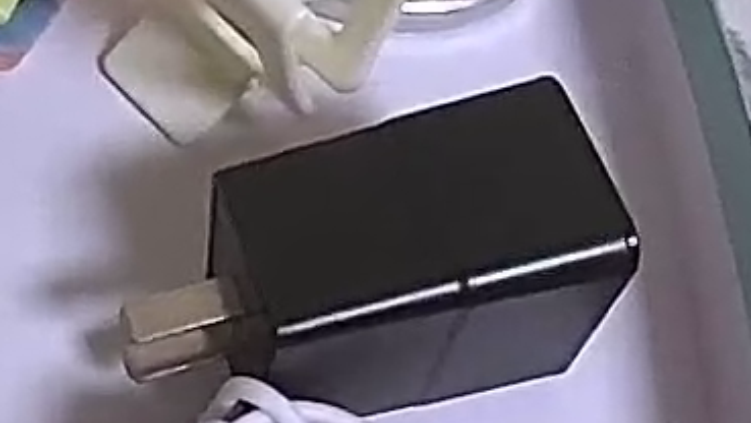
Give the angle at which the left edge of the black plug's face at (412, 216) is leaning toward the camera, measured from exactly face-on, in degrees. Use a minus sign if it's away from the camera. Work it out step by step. Normal (right, down, forward): (0.13, -0.49, -0.86)
Result: 10
